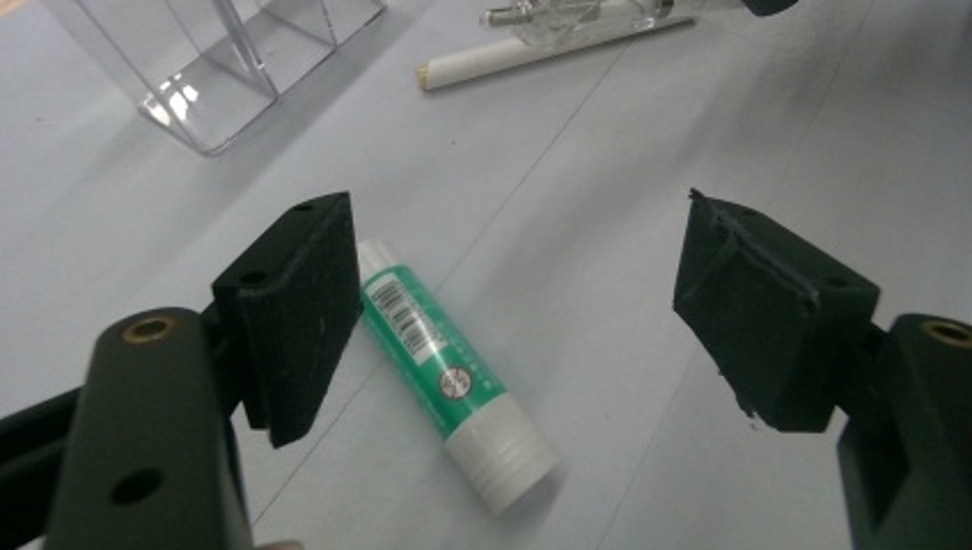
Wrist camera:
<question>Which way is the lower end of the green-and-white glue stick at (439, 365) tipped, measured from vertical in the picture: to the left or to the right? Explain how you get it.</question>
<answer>Ends: lower (527, 490); upper (356, 246)
Result: to the right</answer>
